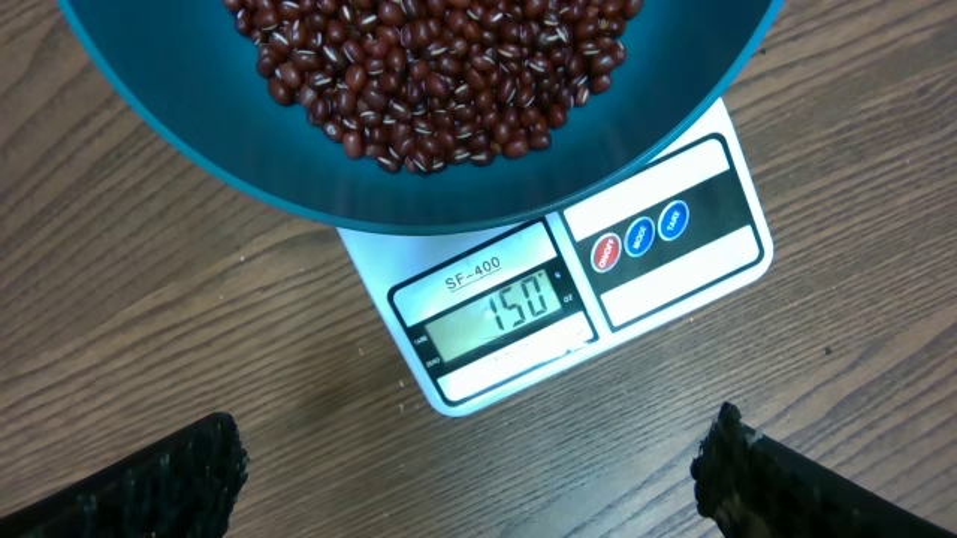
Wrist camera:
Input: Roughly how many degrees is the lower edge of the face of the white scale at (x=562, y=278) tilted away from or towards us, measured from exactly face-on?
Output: Away by 12°.
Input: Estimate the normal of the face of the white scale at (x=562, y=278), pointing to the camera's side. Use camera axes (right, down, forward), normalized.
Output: x=0.03, y=0.19, z=-0.98
